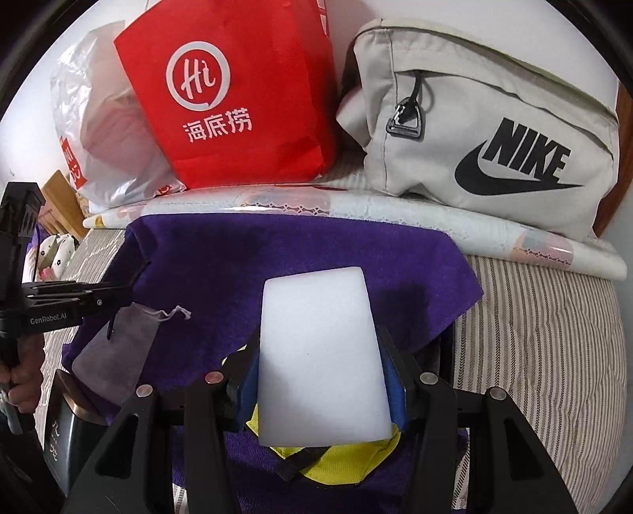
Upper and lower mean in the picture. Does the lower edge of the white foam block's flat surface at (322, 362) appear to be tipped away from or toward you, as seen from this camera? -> Toward.
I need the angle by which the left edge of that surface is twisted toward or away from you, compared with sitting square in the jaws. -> Away by 7°.
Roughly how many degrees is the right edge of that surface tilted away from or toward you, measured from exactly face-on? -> Toward by 7°.
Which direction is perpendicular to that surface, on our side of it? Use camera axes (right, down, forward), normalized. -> [-0.13, -0.67, -0.73]
